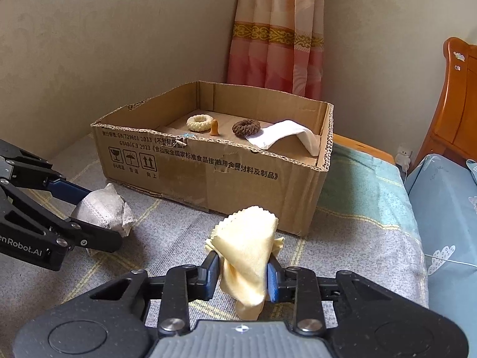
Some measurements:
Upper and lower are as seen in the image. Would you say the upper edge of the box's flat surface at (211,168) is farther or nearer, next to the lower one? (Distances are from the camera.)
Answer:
nearer
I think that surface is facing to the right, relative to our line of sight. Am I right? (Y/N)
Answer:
N
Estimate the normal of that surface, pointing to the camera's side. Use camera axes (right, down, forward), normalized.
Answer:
(-0.33, 0.53, -0.78)
